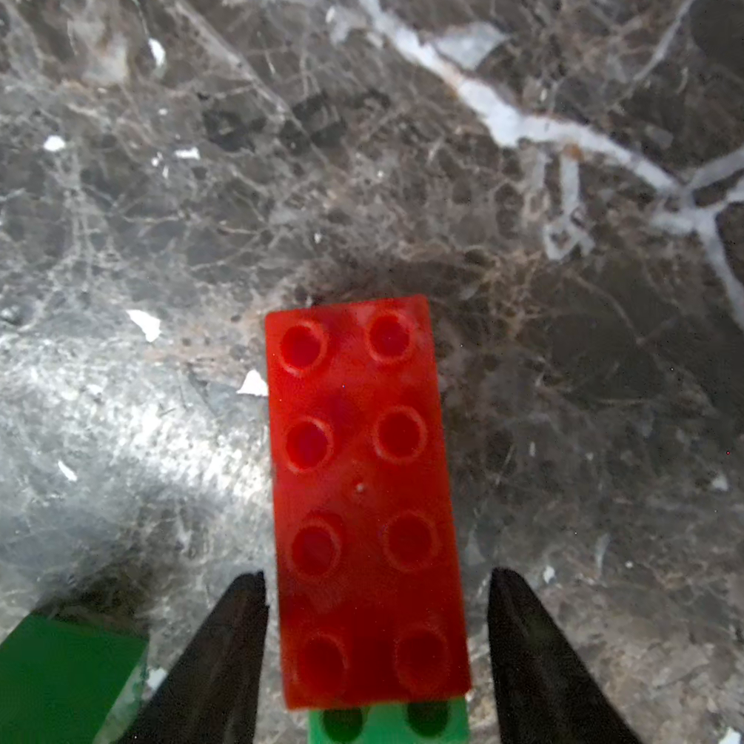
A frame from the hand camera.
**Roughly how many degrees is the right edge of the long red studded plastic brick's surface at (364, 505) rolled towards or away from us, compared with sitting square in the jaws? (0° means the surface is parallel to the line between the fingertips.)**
towards us by 1 degree

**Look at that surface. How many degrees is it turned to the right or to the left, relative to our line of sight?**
to the left by 2 degrees

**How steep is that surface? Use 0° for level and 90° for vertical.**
18 degrees

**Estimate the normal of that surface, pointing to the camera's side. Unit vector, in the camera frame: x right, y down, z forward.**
[-0.02, -0.03, -1.00]

